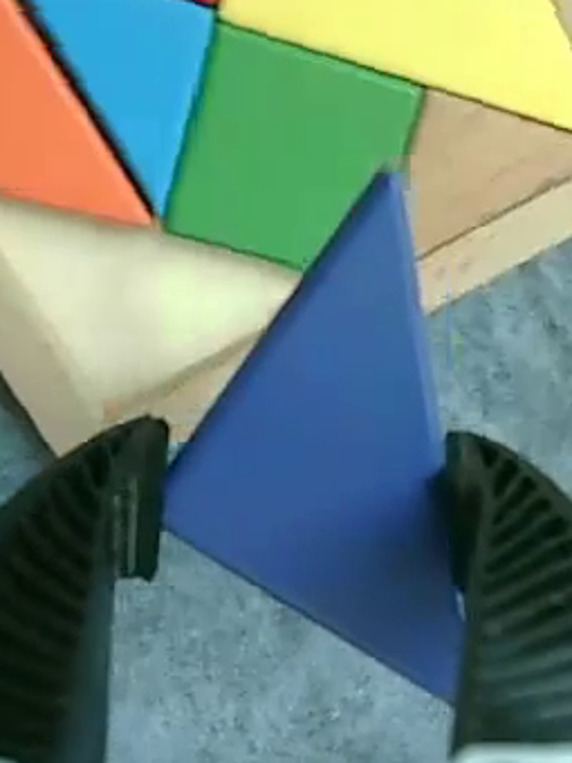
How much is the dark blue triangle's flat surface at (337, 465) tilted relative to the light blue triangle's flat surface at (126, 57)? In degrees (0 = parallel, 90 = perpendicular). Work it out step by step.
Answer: Normal (right, down, forward): (0.00, 0.27, -0.96)
Other normal: (0.08, 0.35, -0.93)
Result: 7 degrees
